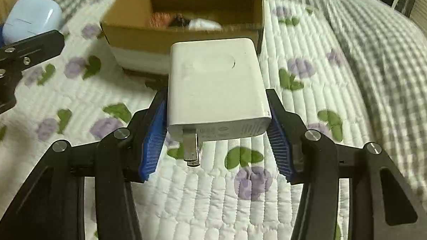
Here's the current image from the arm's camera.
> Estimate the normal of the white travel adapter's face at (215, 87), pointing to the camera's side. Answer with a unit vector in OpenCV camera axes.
(-0.03, -0.38, -0.93)
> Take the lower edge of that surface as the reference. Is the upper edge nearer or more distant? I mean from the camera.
more distant
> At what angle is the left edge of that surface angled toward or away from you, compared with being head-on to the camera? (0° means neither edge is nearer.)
away by 1°
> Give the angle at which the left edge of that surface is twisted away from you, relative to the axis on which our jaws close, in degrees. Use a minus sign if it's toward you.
1
